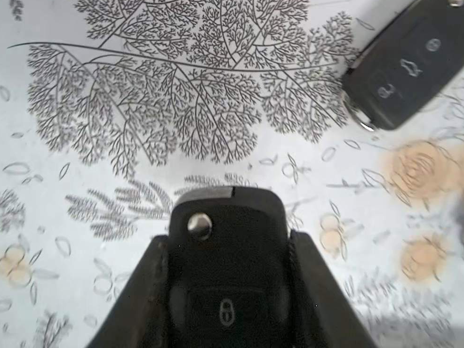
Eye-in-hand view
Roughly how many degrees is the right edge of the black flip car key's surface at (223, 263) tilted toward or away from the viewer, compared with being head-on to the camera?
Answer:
Toward by 5°.
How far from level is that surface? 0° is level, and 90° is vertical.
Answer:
33°.
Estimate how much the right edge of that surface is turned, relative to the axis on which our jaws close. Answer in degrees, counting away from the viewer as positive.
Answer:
-5
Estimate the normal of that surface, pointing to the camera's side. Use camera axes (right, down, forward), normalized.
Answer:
[-0.07, -0.25, -0.96]
